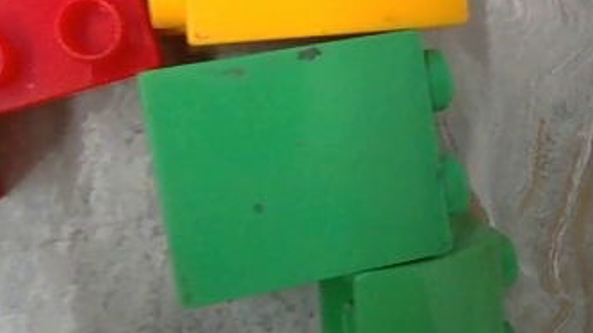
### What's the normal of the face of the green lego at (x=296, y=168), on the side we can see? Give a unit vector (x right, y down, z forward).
(0.15, 0.11, -0.98)

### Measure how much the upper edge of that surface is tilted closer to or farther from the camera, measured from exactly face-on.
Closer by 6 degrees

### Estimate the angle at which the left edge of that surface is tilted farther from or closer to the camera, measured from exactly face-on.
Closer by 8 degrees

